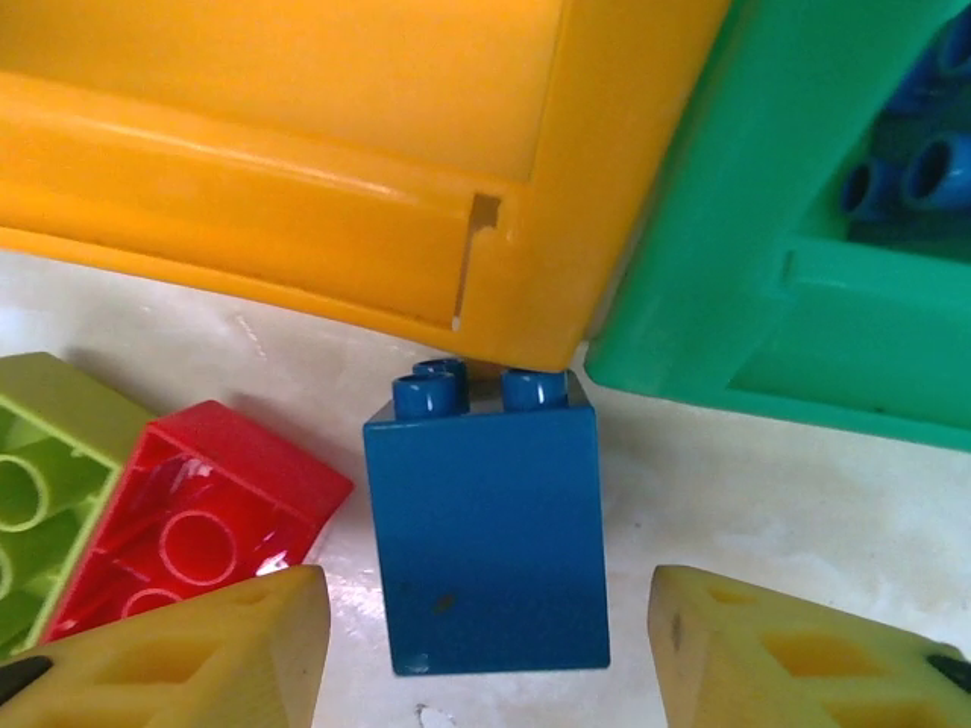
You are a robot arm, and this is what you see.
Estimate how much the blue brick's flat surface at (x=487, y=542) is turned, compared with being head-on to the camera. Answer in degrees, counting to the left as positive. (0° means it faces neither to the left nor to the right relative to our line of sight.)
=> 4
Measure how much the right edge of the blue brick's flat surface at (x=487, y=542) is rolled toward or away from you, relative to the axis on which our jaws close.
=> toward by 4°
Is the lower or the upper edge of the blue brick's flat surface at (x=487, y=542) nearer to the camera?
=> upper
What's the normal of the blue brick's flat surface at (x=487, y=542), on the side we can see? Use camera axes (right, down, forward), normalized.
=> x=-0.07, y=0.10, z=-0.99
